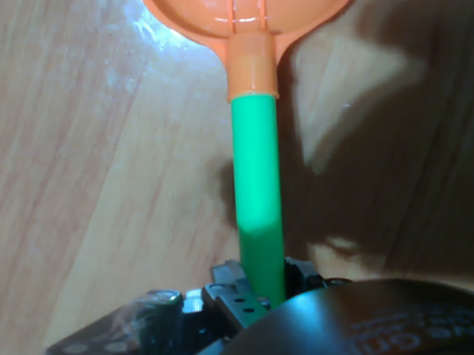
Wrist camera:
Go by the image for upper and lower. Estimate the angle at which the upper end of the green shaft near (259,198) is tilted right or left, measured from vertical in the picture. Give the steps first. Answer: Ends: upper (252,94); lower (266,305)
Result: Left by 4 degrees
